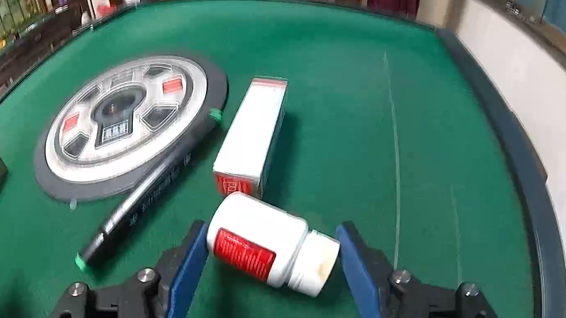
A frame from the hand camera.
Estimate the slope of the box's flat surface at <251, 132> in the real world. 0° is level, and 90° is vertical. 2 degrees
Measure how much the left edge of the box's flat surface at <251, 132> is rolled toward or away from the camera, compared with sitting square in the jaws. away by 2 degrees
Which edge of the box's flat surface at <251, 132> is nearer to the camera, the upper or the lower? lower
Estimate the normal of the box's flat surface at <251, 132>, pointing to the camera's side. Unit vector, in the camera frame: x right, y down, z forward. (0.00, -0.65, -0.76)
